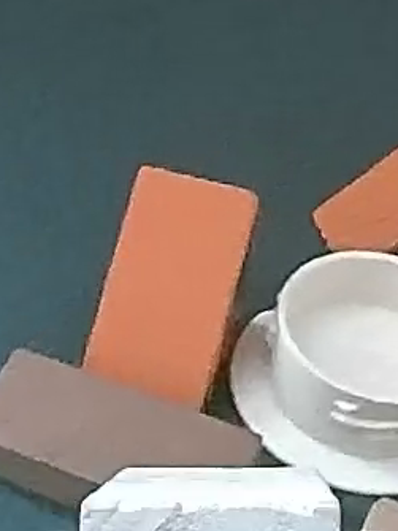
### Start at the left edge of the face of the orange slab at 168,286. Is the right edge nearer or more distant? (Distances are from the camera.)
Nearer

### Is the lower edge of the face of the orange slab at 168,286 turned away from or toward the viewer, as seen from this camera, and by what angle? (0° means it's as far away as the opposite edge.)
6 degrees toward

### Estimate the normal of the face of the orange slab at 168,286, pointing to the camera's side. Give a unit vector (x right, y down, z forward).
[-0.14, -0.12, -0.98]

